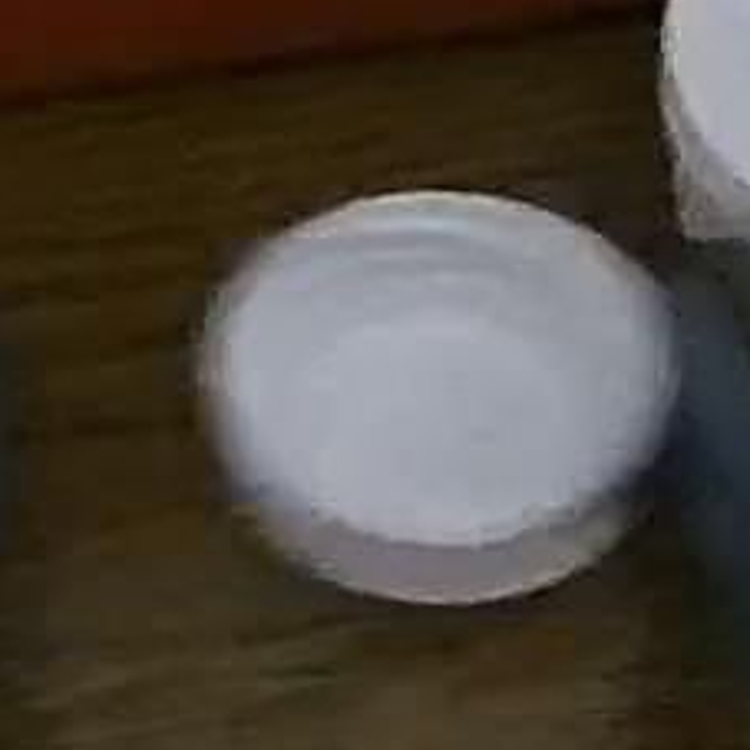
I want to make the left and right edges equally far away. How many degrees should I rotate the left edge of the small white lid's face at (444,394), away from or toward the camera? Turn it 4 degrees toward the camera
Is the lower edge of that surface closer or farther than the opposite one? Closer
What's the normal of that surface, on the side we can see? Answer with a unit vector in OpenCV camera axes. (-0.08, -0.46, -0.89)
